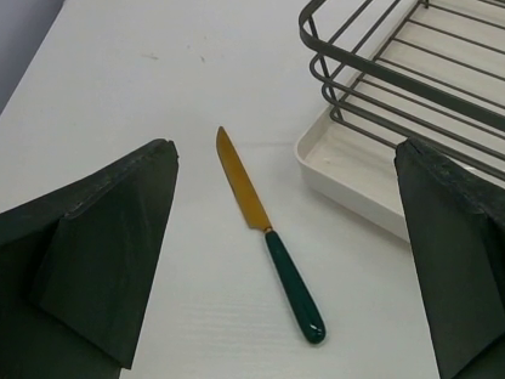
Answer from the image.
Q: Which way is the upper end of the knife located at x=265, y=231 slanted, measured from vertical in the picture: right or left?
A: left
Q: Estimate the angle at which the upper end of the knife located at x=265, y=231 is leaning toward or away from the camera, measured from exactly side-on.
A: away from the camera by 32°
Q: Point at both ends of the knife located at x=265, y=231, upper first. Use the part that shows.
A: x=214, y=130 and x=322, y=340
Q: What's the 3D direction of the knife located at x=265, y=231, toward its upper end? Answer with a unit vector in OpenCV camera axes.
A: [-0.39, -0.72, 0.57]
